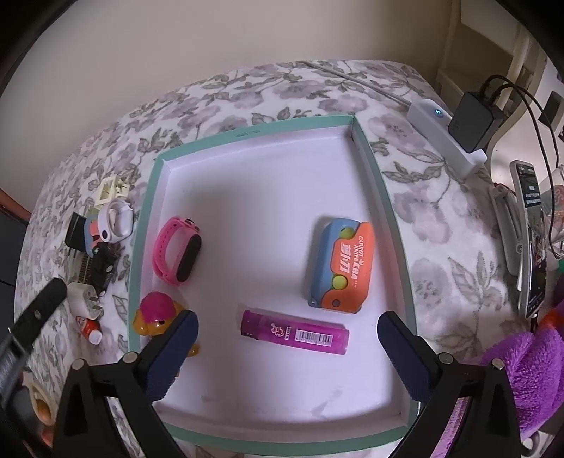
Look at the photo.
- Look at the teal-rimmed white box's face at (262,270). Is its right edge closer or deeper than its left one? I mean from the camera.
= closer
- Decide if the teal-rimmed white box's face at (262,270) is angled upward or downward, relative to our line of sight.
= up
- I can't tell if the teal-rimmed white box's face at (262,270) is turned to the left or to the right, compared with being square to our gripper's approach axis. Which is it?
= left
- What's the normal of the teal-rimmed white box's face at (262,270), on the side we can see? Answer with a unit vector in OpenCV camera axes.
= x=-0.15, y=-0.40, z=-0.90
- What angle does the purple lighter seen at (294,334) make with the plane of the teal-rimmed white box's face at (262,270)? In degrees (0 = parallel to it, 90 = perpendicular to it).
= 0°
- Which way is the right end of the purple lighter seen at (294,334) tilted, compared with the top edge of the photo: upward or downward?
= down
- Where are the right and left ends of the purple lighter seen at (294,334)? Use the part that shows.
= (347,343) and (241,321)
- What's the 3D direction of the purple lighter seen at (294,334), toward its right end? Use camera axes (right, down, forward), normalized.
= x=0.96, y=0.13, z=-0.23
